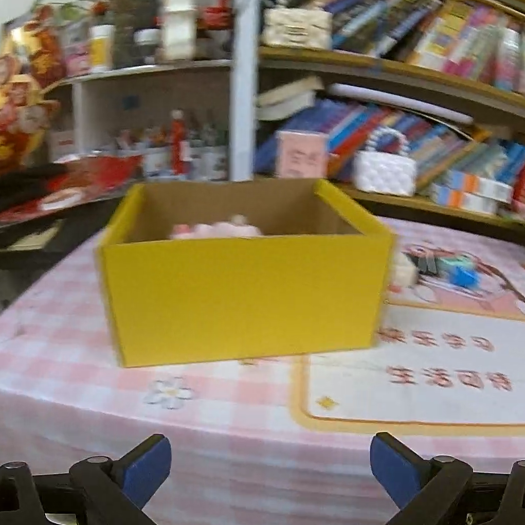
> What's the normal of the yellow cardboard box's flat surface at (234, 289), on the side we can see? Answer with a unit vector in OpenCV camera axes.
[0.16, 0.43, -0.89]
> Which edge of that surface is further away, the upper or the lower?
The lower edge.
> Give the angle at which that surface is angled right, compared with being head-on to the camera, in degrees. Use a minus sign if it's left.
7
